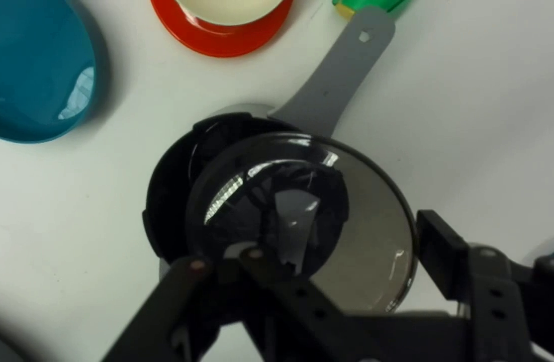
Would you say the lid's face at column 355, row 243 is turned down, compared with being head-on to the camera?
yes

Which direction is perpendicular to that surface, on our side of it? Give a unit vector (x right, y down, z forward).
[0.00, 0.33, -0.94]

